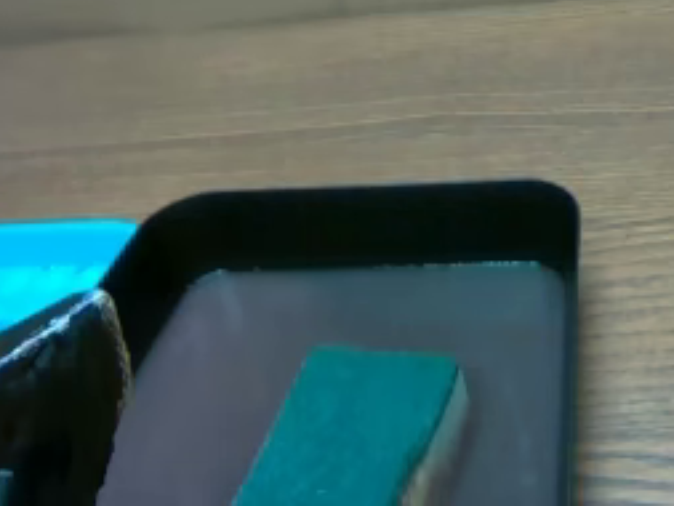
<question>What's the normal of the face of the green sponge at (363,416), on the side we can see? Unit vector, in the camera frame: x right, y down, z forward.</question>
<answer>x=-0.21, y=-0.76, z=-0.62</answer>
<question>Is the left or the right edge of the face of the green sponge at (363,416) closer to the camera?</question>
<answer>Right.</answer>
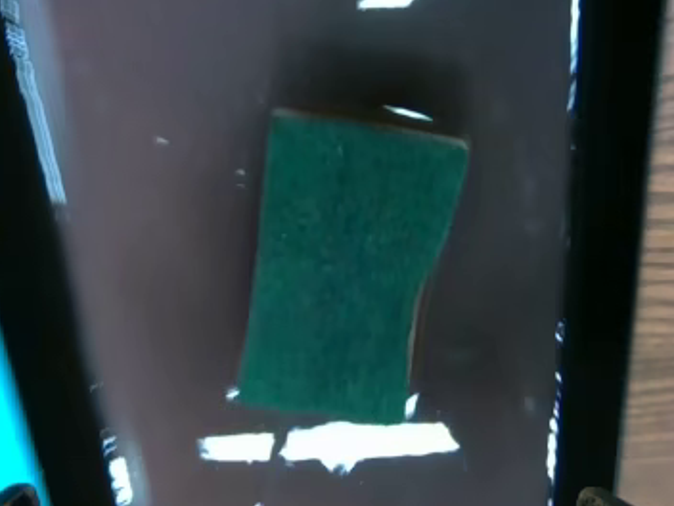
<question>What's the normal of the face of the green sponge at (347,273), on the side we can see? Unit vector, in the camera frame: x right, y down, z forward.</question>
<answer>x=-0.03, y=0.29, z=-0.96</answer>
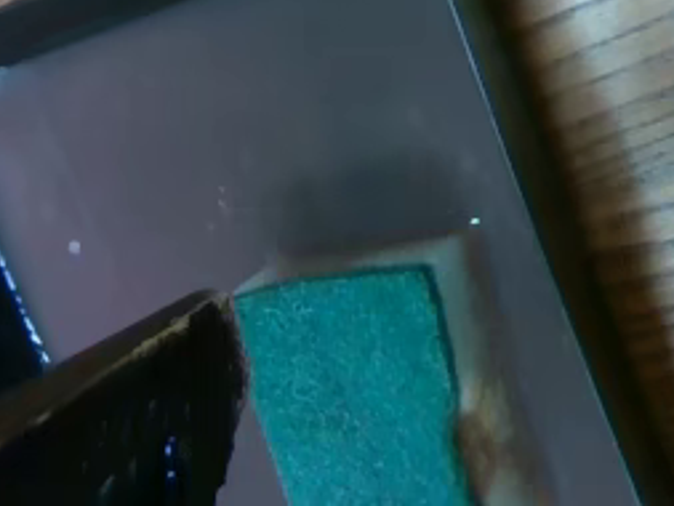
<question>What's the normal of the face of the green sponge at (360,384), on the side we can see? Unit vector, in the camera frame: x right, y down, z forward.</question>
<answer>x=-0.44, y=0.40, z=-0.80</answer>
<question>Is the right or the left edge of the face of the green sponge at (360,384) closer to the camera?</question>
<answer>Right.</answer>
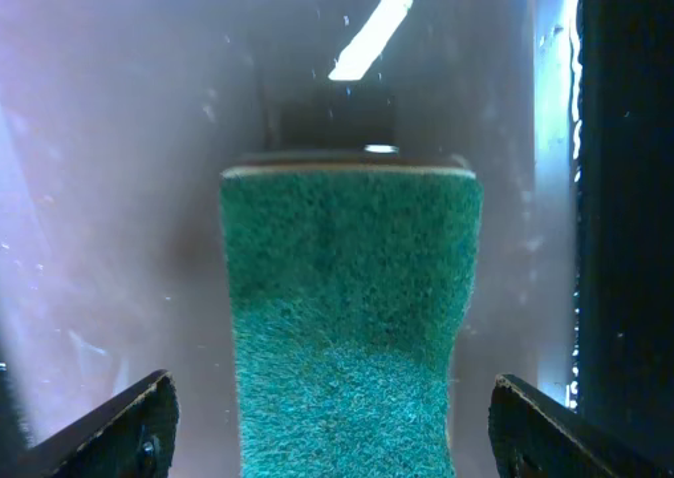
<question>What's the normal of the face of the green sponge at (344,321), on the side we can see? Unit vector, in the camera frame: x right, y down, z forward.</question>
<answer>x=0.02, y=0.28, z=-0.96</answer>
